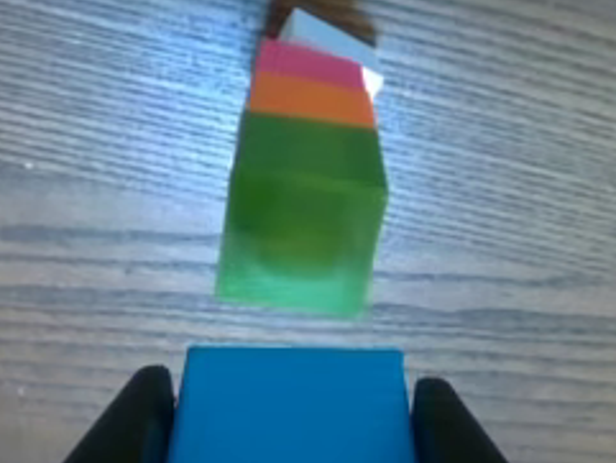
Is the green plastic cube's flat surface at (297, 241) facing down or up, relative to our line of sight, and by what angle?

Down by 23 degrees.

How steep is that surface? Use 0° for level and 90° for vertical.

6 degrees.

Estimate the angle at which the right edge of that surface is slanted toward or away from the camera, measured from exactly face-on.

Toward by 3 degrees.

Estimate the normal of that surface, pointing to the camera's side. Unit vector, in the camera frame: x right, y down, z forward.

x=-0.04, y=0.37, z=-0.93

